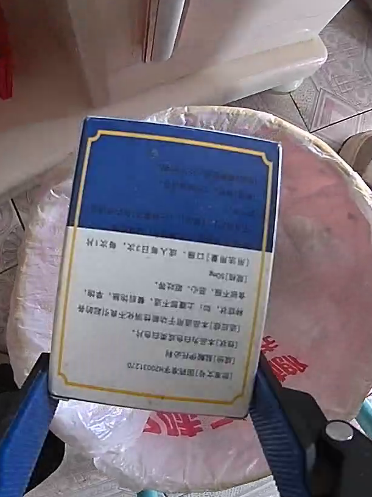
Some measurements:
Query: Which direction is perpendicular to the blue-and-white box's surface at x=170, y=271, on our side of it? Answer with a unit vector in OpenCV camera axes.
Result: [0.10, -0.05, -0.99]
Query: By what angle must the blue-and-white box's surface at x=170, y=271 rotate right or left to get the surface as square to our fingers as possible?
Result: Turn it right by 1°
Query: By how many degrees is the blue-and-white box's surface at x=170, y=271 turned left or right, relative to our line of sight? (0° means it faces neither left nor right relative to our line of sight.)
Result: Right by 3°
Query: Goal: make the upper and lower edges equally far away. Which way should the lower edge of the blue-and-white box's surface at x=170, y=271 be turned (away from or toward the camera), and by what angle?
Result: 0°
